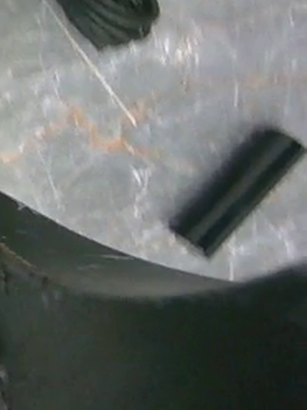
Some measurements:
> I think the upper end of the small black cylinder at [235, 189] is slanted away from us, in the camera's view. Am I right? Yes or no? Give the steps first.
Ends: upper [284, 133]; lower [189, 242]
Axis, lower to upper (right, down, forward): (0.62, -0.77, 0.14)
Result: yes
